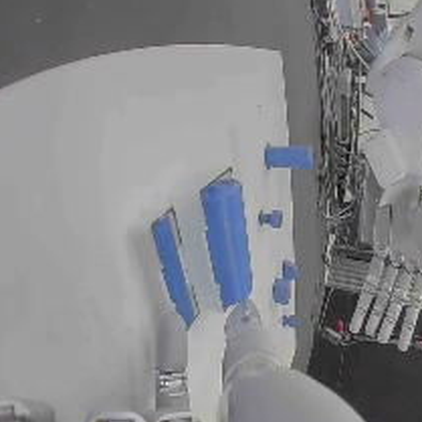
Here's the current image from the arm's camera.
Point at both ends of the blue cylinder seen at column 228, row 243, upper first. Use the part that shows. column 219, row 179 and column 238, row 305
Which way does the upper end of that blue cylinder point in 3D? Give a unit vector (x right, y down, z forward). [-0.20, -0.95, -0.24]
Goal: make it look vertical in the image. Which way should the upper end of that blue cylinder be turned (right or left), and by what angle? turn it 9° right
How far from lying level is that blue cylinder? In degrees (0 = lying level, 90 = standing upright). 1°
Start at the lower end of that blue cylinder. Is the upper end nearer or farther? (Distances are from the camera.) nearer
